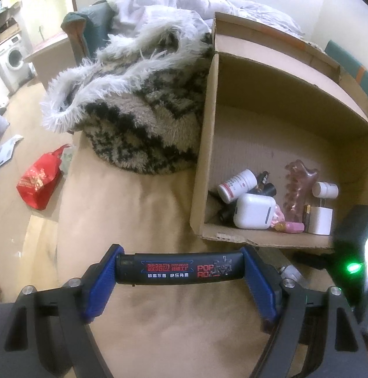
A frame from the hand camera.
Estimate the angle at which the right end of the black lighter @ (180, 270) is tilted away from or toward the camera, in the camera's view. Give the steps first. Ends: right (245, 265); left (114, 268)
Axis, left to right (right, down, forward): (1.00, 0.01, 0.10)
Result: away by 5 degrees
